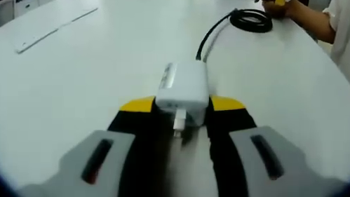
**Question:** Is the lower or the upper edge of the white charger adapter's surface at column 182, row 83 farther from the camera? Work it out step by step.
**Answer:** Normal (right, down, forward): (-0.01, -0.62, -0.79)
Result: the upper edge

